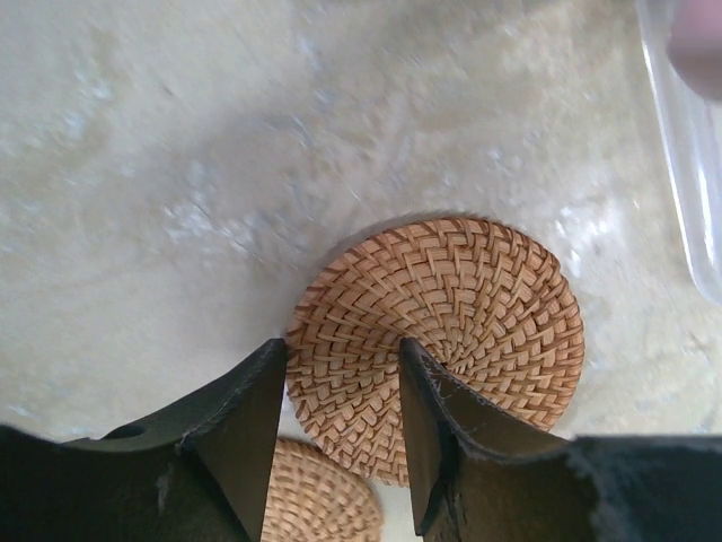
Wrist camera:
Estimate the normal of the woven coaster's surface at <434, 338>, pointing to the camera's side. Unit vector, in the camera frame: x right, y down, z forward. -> x=0.07, y=0.25, z=-0.97
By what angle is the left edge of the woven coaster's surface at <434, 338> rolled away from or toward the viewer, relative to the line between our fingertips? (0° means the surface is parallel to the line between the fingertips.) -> Toward by 4 degrees.
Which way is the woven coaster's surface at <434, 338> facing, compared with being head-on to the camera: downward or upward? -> Down.
